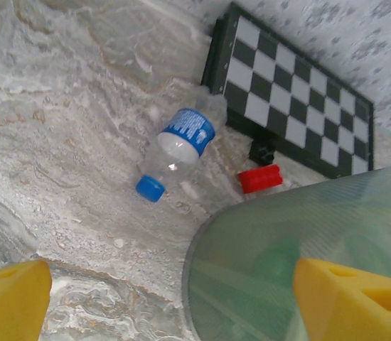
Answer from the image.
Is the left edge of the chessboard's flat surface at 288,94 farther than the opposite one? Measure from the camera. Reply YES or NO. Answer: NO
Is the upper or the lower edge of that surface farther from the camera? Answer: upper
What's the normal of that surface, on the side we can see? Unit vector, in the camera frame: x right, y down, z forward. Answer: [0.52, -0.19, -0.83]
